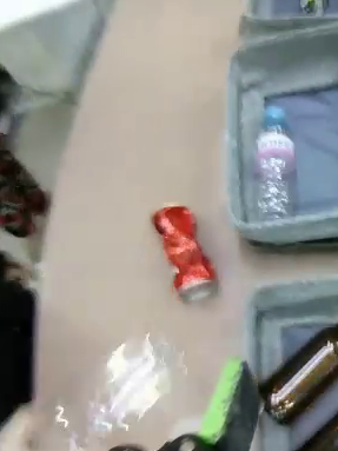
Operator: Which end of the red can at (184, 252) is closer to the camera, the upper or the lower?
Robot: The lower end.
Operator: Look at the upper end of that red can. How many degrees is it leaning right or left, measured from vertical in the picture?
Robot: 18 degrees left.
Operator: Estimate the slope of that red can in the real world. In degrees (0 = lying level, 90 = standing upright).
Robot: 5 degrees.
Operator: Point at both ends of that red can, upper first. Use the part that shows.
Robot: (169, 205) and (201, 299)
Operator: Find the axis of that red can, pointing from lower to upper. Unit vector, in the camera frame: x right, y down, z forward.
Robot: [-0.25, -0.79, 0.57]
